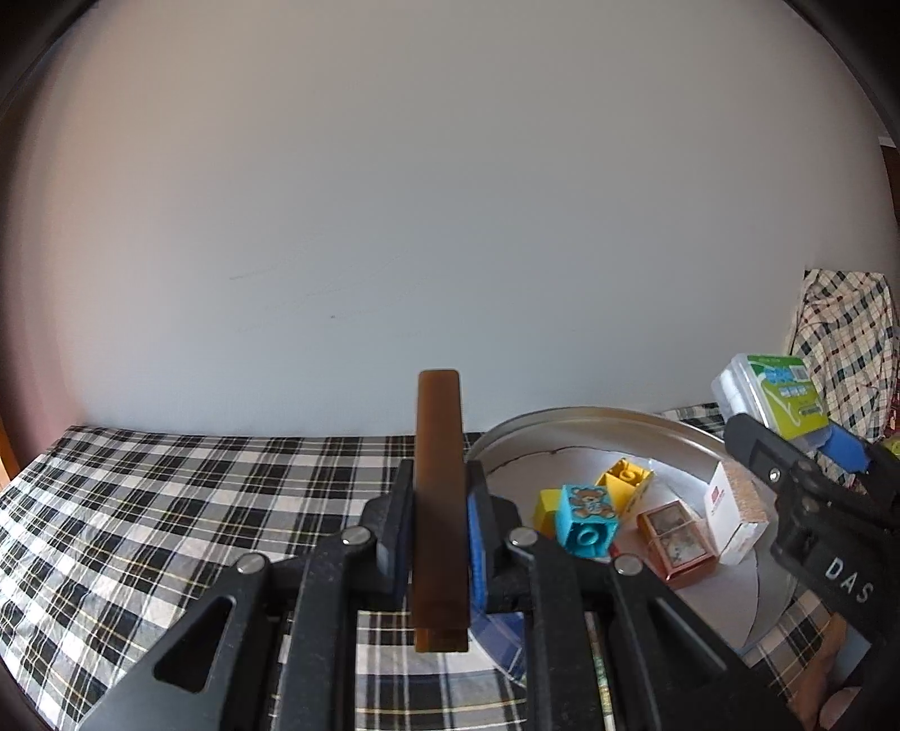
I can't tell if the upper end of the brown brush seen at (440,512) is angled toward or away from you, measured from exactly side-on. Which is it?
Away
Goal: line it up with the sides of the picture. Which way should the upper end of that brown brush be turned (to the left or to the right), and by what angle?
Turn it right by 1 deg
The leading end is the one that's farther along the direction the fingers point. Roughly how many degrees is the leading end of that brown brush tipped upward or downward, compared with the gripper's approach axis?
Up by 37 deg
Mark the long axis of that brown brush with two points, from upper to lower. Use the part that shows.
(437,370) and (443,652)
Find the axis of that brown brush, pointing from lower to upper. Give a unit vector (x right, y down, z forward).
x=-0.04, y=-0.76, z=0.65
